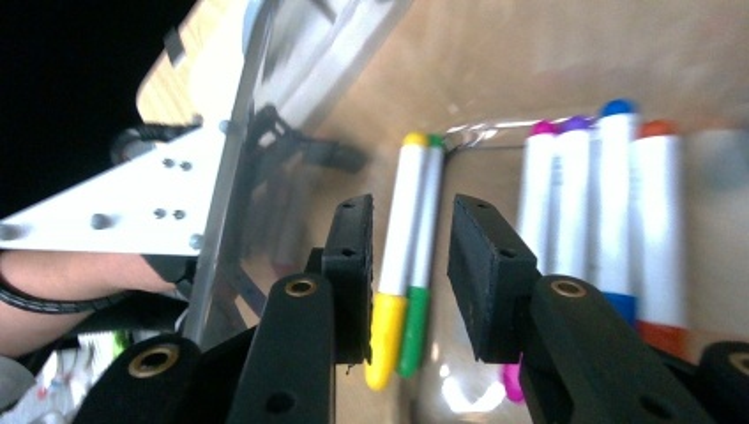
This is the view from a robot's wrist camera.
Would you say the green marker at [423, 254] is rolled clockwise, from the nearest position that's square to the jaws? yes
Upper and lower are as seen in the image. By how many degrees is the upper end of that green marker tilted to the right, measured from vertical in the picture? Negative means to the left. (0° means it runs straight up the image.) 6
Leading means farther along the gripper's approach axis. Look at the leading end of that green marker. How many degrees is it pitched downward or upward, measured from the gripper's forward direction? up by 62 degrees
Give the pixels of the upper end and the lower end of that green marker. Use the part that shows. [436, 136] and [409, 377]
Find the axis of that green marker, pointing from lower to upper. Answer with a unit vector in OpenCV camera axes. (0.13, -0.98, 0.17)
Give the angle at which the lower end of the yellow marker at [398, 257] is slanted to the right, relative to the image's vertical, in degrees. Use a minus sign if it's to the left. -8
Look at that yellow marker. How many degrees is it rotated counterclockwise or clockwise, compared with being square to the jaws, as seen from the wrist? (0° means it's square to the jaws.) CW by 10 degrees
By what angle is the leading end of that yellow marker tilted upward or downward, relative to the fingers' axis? up by 60 degrees
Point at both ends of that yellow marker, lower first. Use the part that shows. [379, 390] and [415, 132]
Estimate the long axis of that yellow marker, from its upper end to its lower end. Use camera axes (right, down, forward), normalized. (-0.15, 0.97, -0.21)
